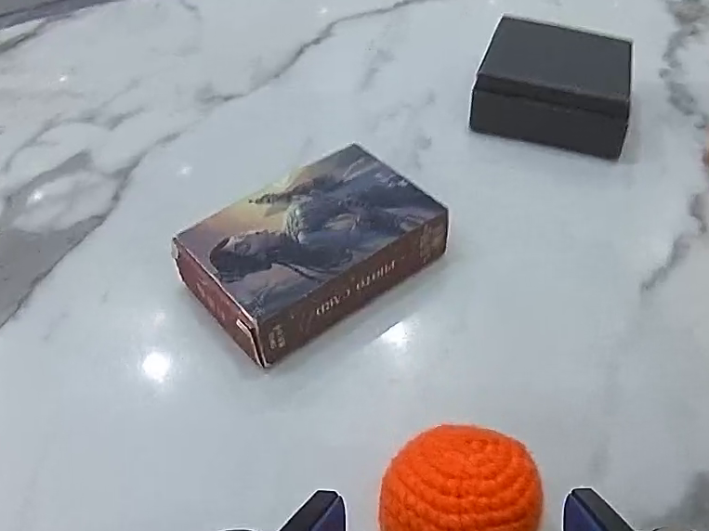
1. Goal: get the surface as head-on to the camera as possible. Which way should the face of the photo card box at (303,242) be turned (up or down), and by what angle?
Turn it 46 degrees down.
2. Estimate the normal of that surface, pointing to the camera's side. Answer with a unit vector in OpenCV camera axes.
[-0.03, -0.70, -0.72]
